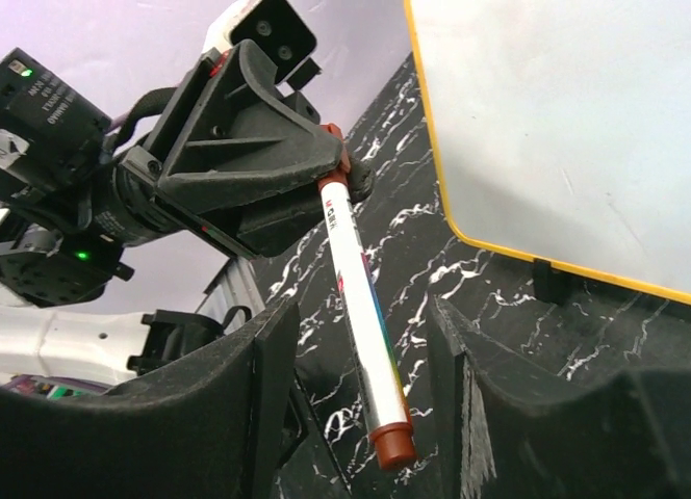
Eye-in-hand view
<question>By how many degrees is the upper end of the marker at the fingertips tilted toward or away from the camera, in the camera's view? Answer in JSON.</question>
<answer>{"direction": "away", "degrees": 43}</answer>
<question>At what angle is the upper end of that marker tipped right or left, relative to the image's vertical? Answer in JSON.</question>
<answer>{"direction": "left", "degrees": 14}</answer>
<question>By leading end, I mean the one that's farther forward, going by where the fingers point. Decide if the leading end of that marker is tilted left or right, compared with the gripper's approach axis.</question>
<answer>Left</answer>
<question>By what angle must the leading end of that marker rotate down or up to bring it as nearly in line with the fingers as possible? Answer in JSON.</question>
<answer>{"turn": "up", "degrees": 4}</answer>
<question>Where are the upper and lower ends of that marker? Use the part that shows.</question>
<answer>(324,153) and (401,468)</answer>
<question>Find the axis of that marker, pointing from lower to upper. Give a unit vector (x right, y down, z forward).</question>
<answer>(-0.16, -0.69, 0.70)</answer>
